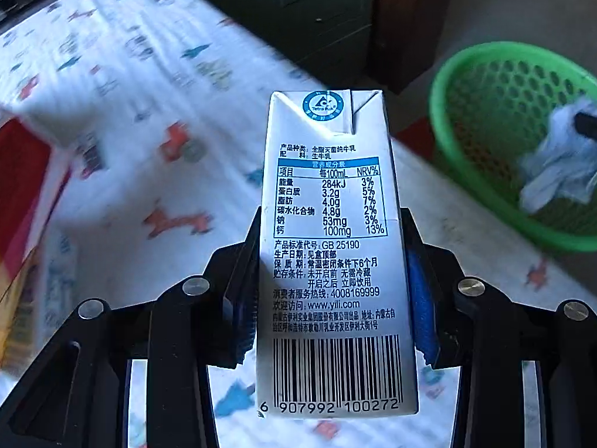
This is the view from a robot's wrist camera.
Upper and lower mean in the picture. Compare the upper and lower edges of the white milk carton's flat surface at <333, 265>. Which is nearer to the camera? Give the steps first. Normal (right, down, forward): [-0.10, -0.38, -0.92]
Result: Lower.
